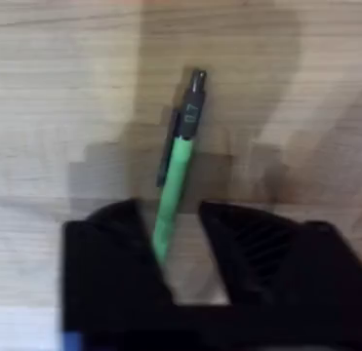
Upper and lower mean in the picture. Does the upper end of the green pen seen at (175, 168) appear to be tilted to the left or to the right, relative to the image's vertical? to the right
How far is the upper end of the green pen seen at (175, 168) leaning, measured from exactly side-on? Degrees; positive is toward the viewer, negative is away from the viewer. 28
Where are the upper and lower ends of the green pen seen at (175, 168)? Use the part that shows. (195, 69) and (155, 264)
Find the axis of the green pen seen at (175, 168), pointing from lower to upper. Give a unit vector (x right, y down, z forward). x=0.18, y=-0.88, z=-0.45
